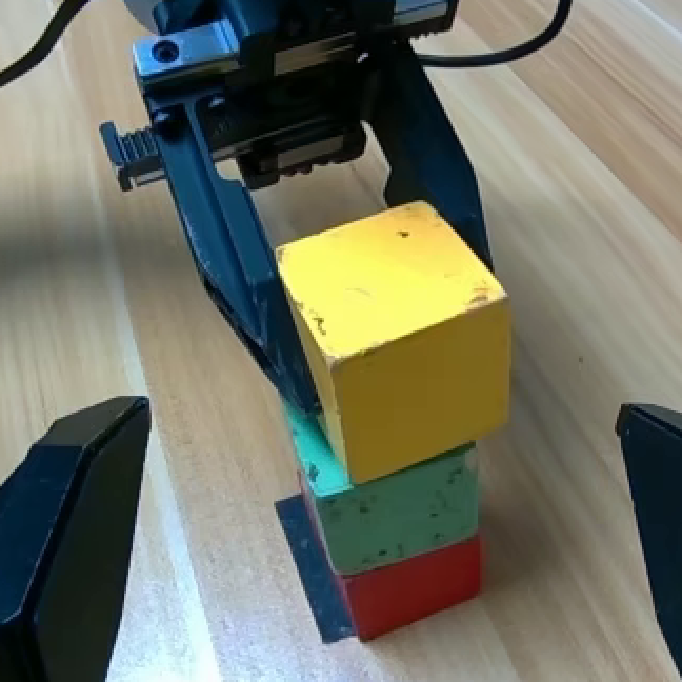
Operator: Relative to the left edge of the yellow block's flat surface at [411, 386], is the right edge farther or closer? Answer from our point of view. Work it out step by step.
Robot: Normal (right, down, forward): (0.33, 0.54, -0.78)
Result: farther
